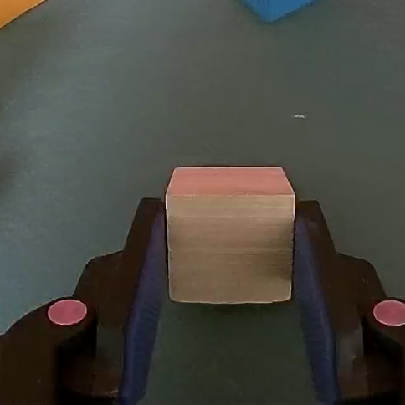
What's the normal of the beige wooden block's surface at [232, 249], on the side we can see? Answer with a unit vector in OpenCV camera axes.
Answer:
x=-0.06, y=0.41, z=-0.91
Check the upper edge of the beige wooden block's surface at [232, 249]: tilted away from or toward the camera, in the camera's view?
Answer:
toward the camera
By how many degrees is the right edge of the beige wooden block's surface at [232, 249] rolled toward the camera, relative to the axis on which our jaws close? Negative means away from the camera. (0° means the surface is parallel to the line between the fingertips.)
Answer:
1
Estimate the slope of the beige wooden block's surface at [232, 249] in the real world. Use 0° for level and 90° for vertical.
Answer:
53°
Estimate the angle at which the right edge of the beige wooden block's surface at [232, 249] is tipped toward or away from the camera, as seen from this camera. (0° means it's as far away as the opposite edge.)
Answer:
0°
